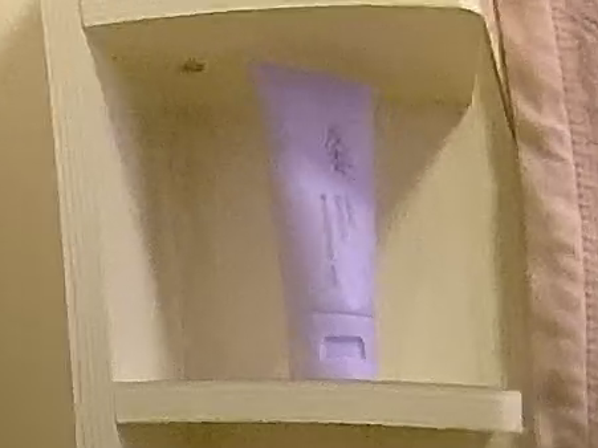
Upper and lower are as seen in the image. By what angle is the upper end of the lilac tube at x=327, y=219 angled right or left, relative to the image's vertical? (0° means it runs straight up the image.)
Left by 2 degrees.
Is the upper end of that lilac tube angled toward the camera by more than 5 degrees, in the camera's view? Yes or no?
No.
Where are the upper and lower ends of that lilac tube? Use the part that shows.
x=317, y=63 and x=331, y=377
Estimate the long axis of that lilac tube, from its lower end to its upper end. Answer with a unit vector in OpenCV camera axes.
[0.00, -0.95, 0.30]
